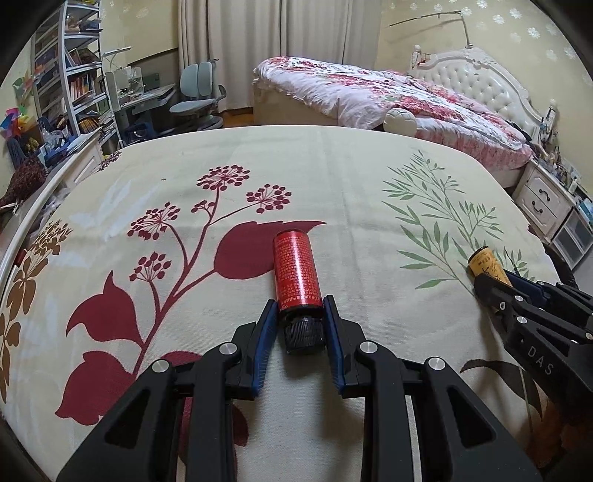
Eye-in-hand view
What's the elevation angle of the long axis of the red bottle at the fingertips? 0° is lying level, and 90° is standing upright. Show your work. Ends: lower (305,354); upper (288,230)
Axis, upper to lower (right, down, forward): [0.13, 0.78, -0.62]
Up: [0.01, -0.67, -0.74]
Result: 4°
